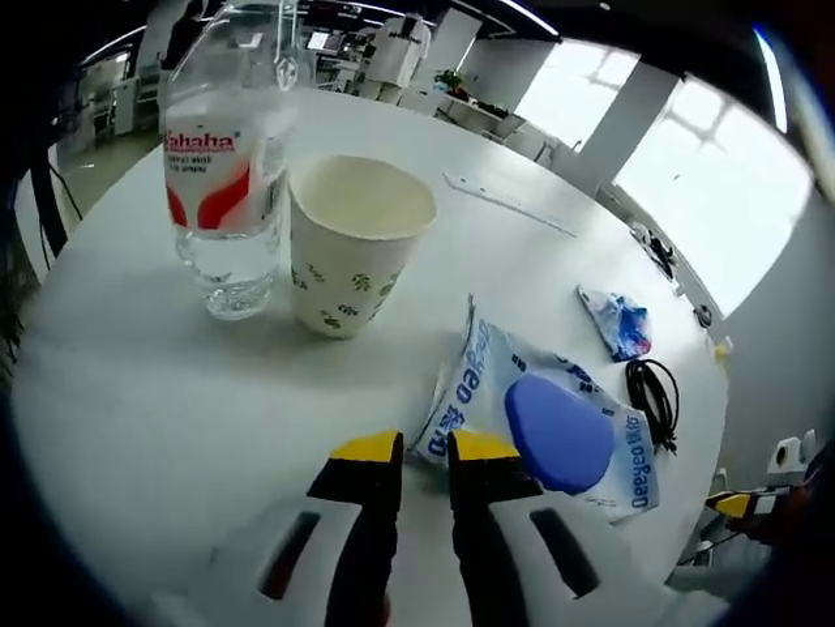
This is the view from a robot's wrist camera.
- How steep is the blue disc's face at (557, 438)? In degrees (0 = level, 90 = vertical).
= 0 degrees
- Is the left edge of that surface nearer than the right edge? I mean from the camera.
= yes
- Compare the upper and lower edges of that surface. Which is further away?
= the upper edge
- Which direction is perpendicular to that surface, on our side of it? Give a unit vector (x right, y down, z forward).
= x=0.35, y=-0.60, z=-0.72
